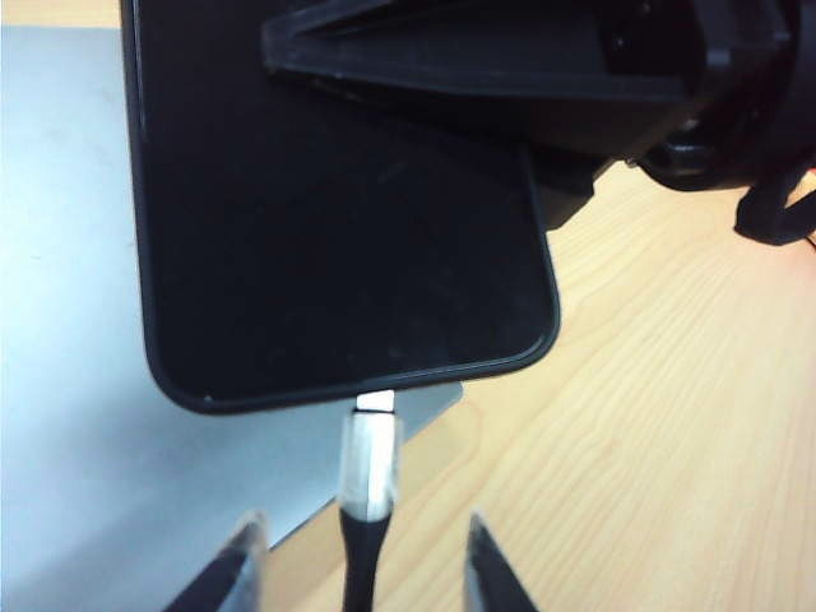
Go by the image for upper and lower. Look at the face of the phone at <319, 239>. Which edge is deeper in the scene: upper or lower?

Upper

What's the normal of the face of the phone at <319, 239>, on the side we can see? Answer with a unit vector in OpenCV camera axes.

[0.16, -0.22, -0.96]

